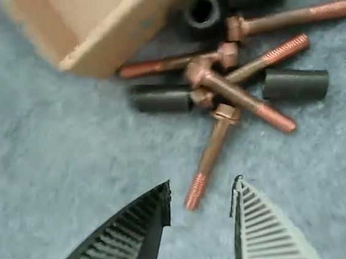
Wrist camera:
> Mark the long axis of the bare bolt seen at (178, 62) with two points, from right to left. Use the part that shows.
(238, 50) and (119, 73)
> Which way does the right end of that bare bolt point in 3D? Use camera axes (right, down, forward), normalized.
(0.93, -0.11, -0.35)
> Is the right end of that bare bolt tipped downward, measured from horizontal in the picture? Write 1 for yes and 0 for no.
0
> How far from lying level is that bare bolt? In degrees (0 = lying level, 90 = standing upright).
8°
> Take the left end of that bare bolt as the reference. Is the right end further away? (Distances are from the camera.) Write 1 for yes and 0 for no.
0
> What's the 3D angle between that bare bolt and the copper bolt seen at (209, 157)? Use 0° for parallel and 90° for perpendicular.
61°
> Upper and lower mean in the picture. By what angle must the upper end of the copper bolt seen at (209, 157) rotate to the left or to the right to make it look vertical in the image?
turn it left by 22°
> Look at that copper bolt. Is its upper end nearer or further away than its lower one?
nearer
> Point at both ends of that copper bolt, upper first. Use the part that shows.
(230, 106) and (188, 209)
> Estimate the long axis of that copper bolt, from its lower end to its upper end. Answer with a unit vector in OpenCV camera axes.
(0.32, -0.91, -0.25)
